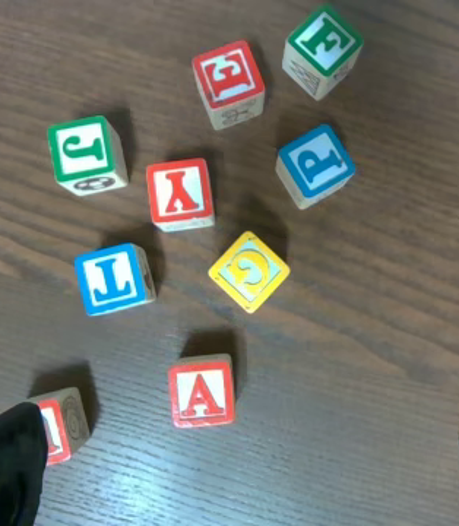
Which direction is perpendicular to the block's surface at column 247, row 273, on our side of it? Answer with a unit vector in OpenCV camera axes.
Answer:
(-0.02, -0.06, -1.00)
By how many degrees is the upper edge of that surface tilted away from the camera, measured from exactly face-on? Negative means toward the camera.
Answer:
2
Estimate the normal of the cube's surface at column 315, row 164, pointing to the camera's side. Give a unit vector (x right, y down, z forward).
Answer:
(-0.04, -0.06, -1.00)
